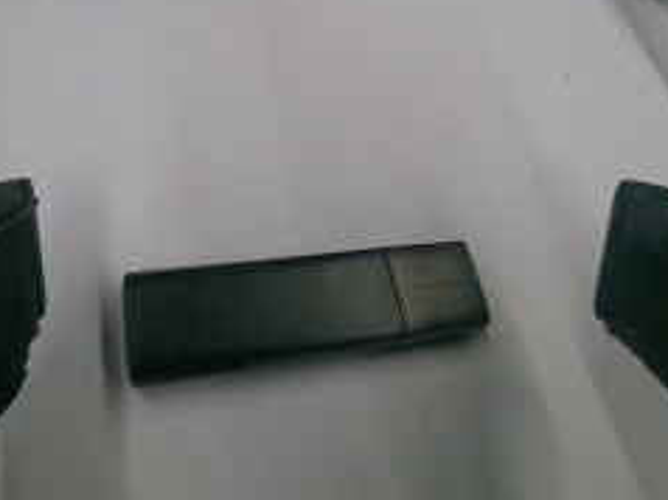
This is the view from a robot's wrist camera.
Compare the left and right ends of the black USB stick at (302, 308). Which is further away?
the right end
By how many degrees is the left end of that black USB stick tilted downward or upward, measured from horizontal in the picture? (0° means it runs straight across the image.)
7° downward
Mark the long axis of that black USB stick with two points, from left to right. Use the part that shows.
(125, 329) and (482, 286)
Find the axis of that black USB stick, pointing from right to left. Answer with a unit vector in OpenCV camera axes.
(-0.96, 0.11, -0.25)
